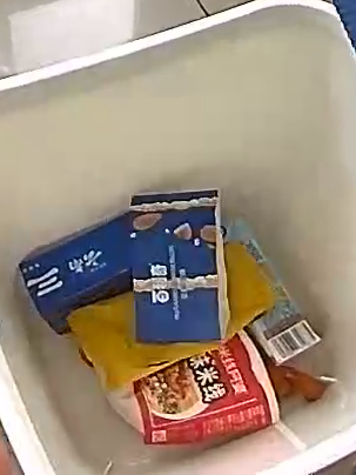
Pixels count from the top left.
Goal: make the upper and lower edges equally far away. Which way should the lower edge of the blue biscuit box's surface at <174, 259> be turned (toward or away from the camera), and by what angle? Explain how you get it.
Normal (right, down, forward): (-0.10, -0.11, -0.99)
Result: Turn it away from the camera by 5°.

